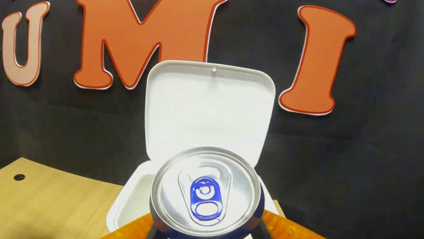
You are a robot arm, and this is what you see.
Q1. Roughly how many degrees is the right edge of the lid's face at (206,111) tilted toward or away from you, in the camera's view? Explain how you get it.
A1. Normal (right, down, forward): x=-0.01, y=0.35, z=-0.94
Result: toward by 2 degrees

